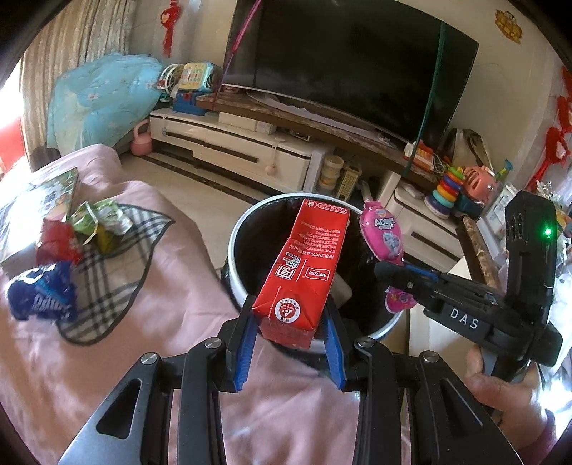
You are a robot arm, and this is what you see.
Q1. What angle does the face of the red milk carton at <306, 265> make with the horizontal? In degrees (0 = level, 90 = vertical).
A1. 11°

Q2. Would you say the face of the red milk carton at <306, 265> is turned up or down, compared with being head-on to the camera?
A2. Up

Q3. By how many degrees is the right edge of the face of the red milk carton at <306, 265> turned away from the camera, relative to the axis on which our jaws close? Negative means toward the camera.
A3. -2

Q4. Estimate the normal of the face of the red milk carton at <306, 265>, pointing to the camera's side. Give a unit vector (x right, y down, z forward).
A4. [-0.03, -0.60, -0.80]

